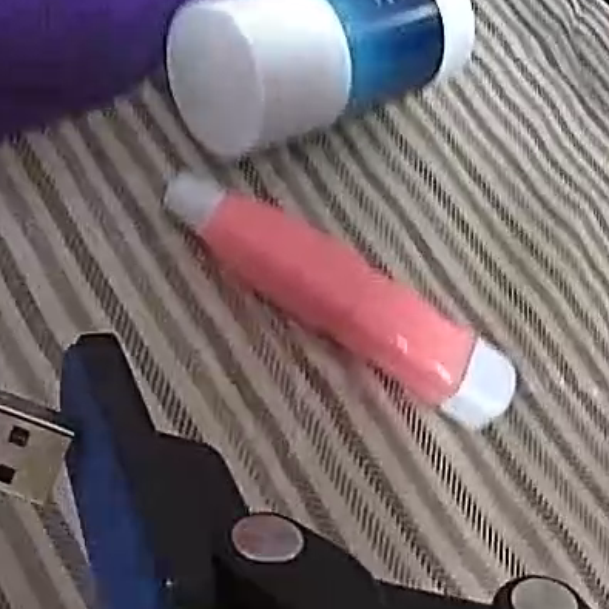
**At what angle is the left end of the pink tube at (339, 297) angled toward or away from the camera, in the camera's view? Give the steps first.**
Ends: left (169, 185); right (506, 410)
Axis, right to left (right, down, forward): (-0.83, -0.55, -0.09)
Result: Toward the camera by 7°.

